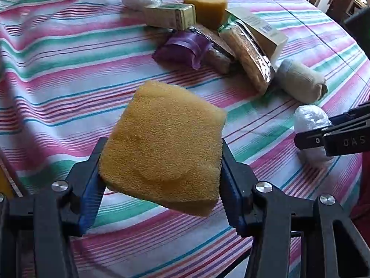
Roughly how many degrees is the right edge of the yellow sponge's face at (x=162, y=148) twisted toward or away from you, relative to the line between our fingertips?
1° toward.
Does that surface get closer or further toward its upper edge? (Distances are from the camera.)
Further.
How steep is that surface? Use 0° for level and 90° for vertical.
10°.
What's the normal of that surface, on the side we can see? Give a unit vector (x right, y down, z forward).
x=0.09, y=-0.47, z=-0.88
